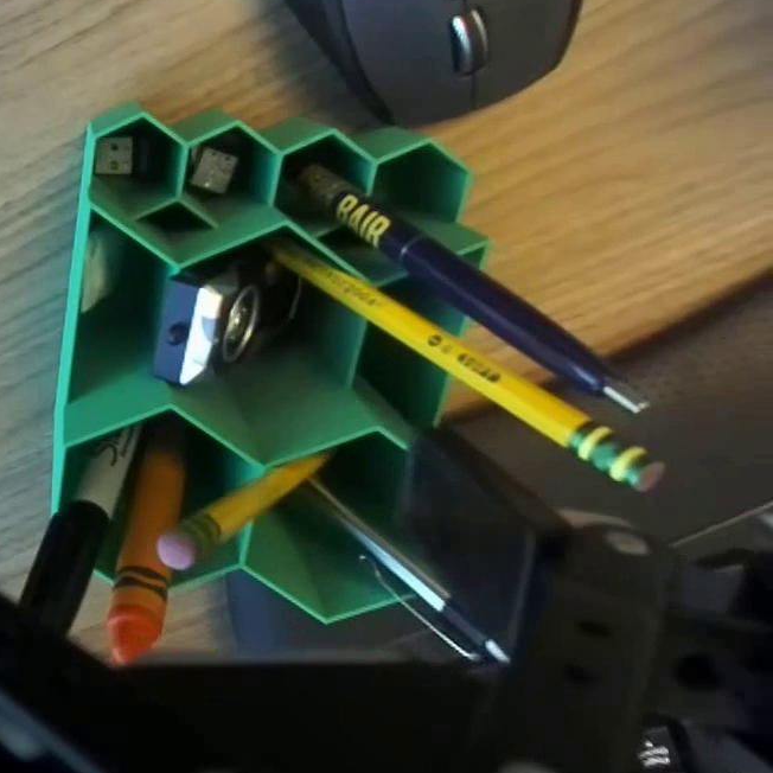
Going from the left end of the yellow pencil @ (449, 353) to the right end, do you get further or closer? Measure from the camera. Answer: closer
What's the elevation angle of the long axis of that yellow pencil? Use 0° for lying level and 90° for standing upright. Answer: 62°
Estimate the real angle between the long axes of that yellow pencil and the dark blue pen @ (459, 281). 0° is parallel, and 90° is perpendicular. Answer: 7°
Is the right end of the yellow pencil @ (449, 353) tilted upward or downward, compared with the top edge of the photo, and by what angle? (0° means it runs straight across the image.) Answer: 32° down
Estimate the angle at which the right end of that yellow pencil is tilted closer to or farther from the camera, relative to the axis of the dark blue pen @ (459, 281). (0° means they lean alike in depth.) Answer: 3° closer
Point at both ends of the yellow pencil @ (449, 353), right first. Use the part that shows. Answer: (656, 480) and (275, 245)
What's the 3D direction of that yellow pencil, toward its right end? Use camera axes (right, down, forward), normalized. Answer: [0.64, 0.50, -0.58]
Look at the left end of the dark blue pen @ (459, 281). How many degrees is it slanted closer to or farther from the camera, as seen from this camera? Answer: 35° farther
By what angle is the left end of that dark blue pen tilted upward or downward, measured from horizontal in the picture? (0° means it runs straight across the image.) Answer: 35° up
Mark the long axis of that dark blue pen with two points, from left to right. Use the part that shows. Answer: (299, 171) and (643, 408)
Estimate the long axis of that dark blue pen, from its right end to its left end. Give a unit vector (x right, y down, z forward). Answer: [-0.61, -0.59, 0.53]
